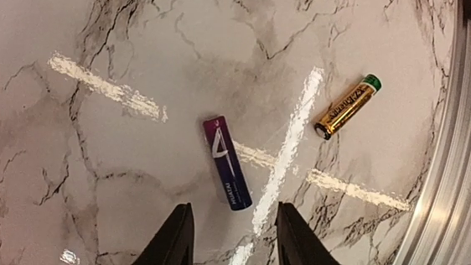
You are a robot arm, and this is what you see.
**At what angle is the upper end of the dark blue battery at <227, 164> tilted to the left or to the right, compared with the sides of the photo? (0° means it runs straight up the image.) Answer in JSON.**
{"direction": "left", "degrees": 18}

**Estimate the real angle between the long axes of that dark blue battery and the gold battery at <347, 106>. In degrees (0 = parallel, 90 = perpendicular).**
72 degrees

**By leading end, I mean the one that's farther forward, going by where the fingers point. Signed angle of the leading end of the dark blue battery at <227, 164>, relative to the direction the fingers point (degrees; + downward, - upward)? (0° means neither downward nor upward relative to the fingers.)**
-62

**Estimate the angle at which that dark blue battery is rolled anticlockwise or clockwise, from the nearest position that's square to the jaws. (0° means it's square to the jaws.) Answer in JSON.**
{"direction": "anticlockwise", "degrees": 18}

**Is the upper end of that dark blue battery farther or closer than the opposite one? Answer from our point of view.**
closer

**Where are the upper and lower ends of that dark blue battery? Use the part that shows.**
<213, 117> and <242, 210>

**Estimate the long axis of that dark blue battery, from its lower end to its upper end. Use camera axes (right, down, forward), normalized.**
x=-0.29, y=-0.95, z=-0.13

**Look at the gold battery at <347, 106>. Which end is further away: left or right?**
right

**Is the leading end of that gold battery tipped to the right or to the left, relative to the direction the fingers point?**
right

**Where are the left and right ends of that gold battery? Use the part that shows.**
<316, 133> and <377, 77>

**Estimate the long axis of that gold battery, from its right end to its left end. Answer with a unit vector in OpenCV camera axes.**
x=-0.81, y=0.59, z=-0.08

